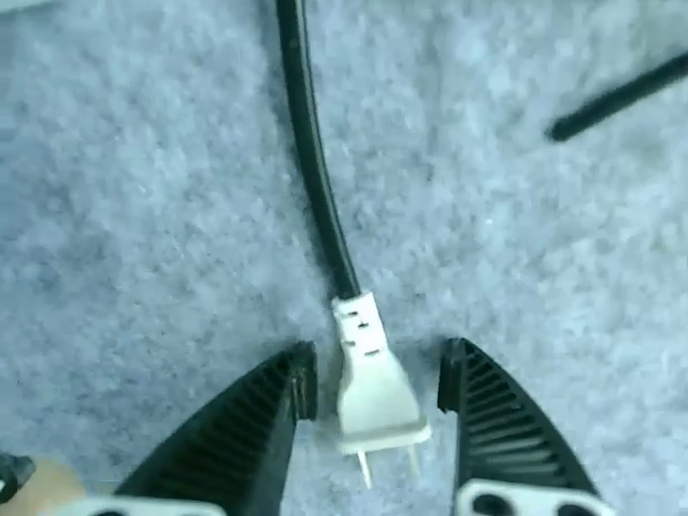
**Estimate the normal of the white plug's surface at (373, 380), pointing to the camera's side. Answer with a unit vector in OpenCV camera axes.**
[0.05, 0.36, -0.93]

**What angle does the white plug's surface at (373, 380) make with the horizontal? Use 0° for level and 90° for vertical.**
3 degrees

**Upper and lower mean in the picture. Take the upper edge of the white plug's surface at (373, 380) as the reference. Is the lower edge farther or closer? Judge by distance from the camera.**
farther

